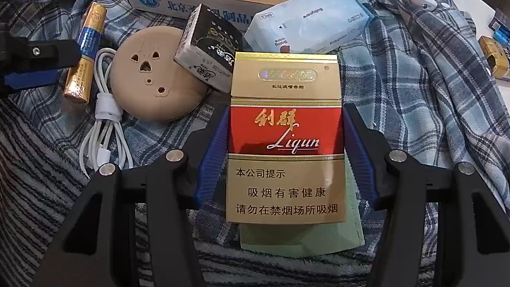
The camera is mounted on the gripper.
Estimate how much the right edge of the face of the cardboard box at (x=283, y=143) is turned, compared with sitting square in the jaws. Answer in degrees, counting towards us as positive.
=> -2
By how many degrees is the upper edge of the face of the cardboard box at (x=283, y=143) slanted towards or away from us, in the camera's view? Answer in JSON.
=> {"direction": "away", "degrees": 5}
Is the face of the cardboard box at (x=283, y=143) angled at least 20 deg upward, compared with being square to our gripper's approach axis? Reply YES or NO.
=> YES
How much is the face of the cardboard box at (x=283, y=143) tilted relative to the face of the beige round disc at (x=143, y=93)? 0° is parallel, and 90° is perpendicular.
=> 16 deg
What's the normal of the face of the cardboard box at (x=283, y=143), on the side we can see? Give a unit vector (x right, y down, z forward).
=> [-0.08, -0.08, -0.99]
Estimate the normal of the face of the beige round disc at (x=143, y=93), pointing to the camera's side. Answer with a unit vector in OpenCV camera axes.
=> [0.17, -0.20, -0.97]
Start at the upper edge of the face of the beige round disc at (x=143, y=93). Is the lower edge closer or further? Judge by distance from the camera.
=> closer
